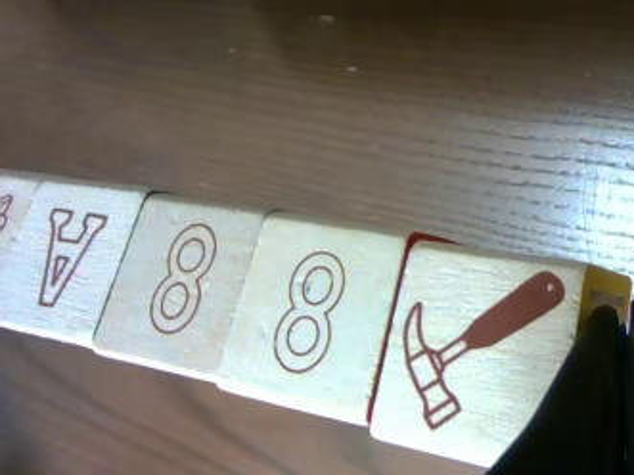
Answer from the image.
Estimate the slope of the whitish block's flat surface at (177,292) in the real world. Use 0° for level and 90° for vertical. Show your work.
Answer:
Normal (right, down, forward): x=-0.64, y=-0.15, z=-0.75
Up: x=-0.65, y=0.39, z=-0.65
Result: 32 degrees.
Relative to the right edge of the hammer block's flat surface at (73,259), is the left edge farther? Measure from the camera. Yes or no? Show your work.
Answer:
Normal (right, down, forward): x=-0.68, y=-0.14, z=-0.72
Result: Yes.
